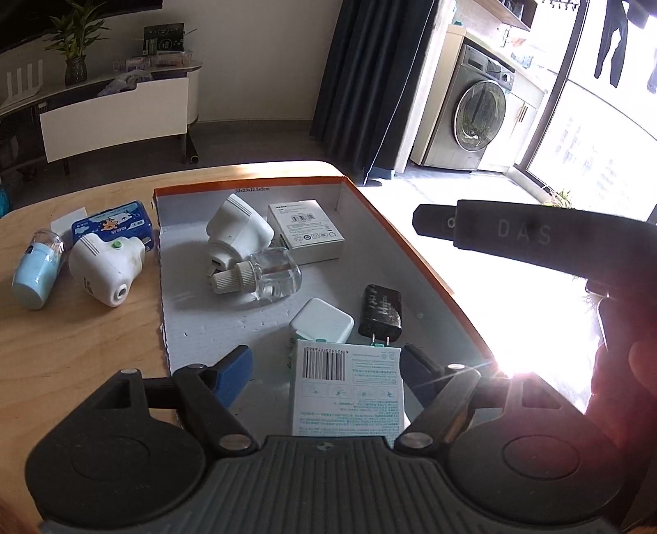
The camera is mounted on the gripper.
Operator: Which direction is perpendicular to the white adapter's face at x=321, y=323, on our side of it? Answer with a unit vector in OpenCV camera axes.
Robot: [0.23, -0.71, -0.67]
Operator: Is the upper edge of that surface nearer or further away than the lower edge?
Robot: Further away.
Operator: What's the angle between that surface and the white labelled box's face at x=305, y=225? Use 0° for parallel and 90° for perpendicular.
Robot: 2°.
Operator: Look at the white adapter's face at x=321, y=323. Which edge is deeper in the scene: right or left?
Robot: Right.
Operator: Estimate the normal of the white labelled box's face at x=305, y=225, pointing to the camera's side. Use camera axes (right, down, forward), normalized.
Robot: [0.19, -0.71, -0.68]
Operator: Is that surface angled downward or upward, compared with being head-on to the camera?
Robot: Up.
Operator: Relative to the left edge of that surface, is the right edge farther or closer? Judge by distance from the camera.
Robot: Farther.
